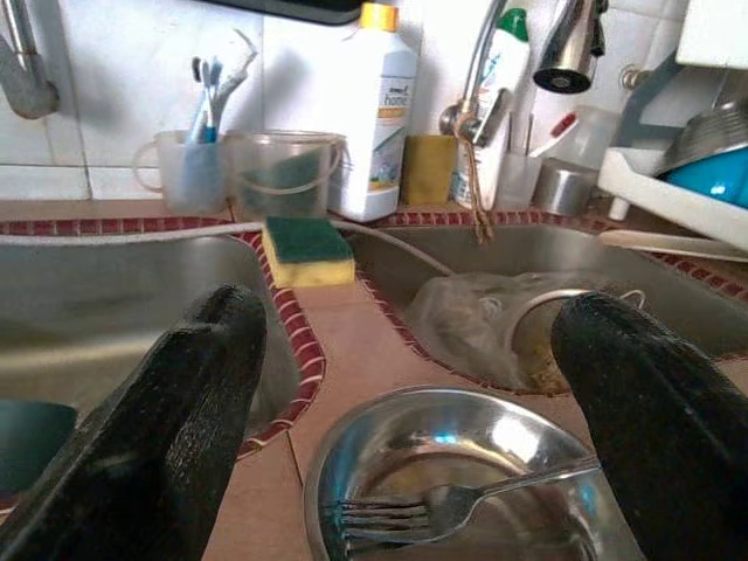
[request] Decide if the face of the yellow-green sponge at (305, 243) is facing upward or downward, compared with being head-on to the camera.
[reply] up
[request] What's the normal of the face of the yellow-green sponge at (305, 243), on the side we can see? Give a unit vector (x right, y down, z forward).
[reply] (0.14, -0.85, -0.51)
